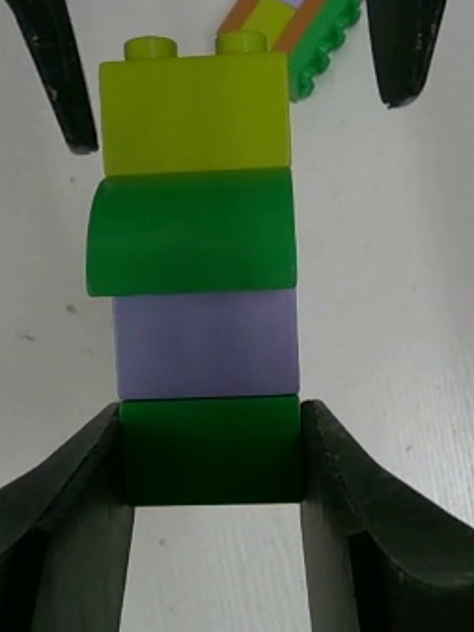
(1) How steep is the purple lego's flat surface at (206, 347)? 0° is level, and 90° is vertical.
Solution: 14°.
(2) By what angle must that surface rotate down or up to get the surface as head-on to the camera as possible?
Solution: Turn it 9° up.
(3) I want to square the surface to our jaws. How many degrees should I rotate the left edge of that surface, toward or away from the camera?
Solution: Turn it 1° toward the camera.
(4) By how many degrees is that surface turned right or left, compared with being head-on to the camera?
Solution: 5° left.
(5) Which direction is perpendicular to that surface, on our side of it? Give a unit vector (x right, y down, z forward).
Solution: x=-0.04, y=0.11, z=-0.99
